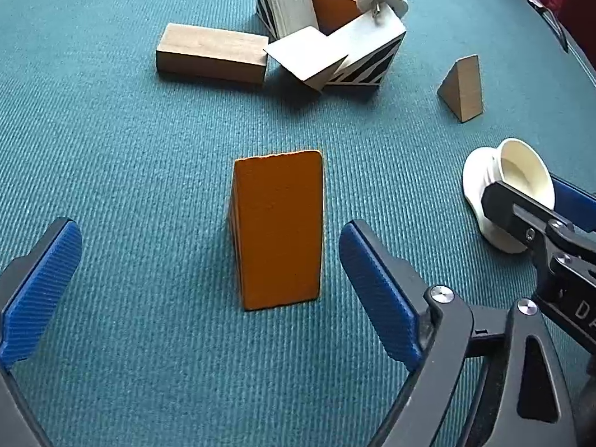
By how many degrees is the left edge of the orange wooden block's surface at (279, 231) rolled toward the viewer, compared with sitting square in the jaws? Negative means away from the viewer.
2
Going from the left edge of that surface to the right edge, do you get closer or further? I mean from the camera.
further
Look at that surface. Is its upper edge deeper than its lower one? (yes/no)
no
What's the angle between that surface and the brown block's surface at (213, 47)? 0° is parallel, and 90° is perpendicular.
43 deg
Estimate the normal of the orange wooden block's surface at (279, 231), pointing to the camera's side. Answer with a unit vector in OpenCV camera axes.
x=0.29, y=0.36, z=-0.89
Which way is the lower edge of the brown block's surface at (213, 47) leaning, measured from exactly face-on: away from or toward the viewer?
toward
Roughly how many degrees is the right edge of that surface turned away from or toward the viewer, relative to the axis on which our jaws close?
1 deg away
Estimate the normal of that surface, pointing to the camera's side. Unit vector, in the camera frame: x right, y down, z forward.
x=0.25, y=-0.37, z=-0.89
